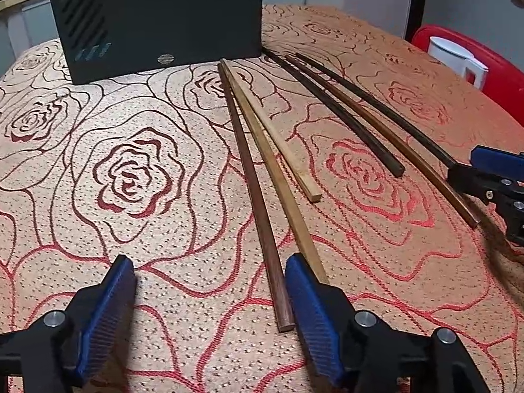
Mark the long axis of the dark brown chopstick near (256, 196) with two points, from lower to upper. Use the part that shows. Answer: (287, 331) and (218, 63)
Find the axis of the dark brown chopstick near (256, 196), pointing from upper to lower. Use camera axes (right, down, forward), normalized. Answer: [0.20, 0.72, -0.67]
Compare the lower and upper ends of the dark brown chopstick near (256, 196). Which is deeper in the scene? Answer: upper
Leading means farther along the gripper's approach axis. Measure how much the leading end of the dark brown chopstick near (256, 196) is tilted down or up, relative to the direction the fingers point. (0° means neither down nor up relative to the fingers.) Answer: 29° up
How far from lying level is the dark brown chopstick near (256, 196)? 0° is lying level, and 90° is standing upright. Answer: 1°
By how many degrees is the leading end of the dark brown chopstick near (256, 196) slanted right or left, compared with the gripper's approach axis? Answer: 4° left
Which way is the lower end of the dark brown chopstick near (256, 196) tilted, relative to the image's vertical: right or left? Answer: right
